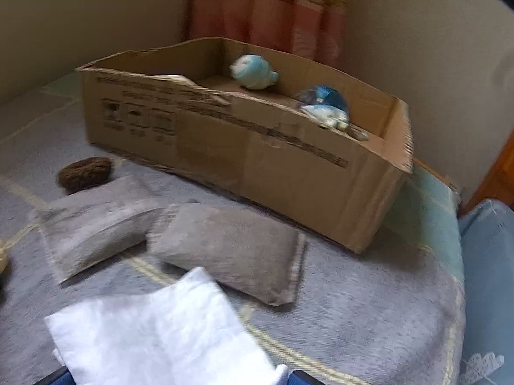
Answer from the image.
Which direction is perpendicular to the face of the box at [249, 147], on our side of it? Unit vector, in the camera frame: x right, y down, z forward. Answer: [-0.38, 0.48, -0.79]
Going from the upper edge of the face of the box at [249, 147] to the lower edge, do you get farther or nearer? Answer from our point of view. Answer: farther
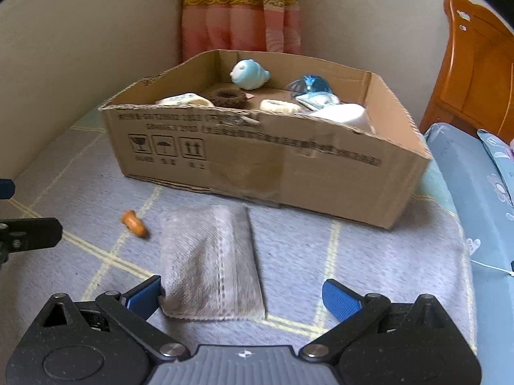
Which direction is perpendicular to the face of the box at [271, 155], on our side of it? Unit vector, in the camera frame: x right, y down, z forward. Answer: [-0.24, 0.66, -0.71]
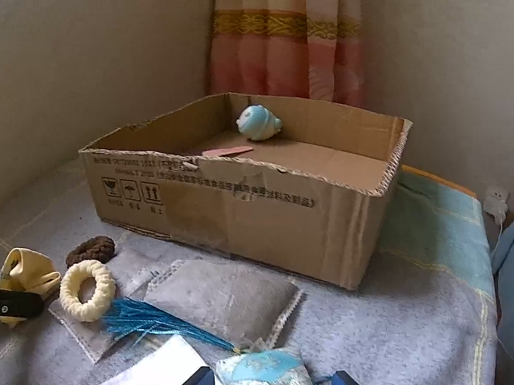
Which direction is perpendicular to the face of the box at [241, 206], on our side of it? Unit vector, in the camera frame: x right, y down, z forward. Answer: [-0.44, 0.43, -0.79]
